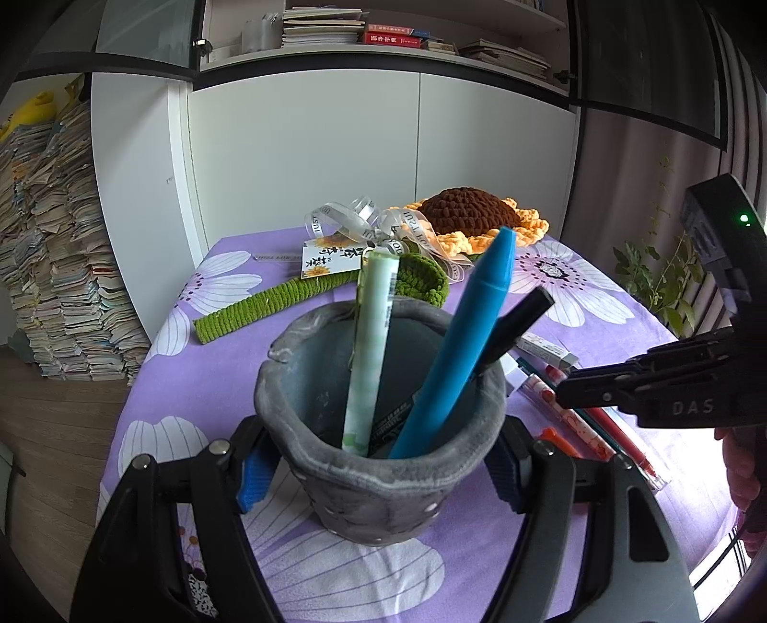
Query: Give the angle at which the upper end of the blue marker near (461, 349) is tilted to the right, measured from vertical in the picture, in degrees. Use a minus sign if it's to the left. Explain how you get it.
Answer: Ends: upper (508, 228); lower (403, 465)
Result: 24
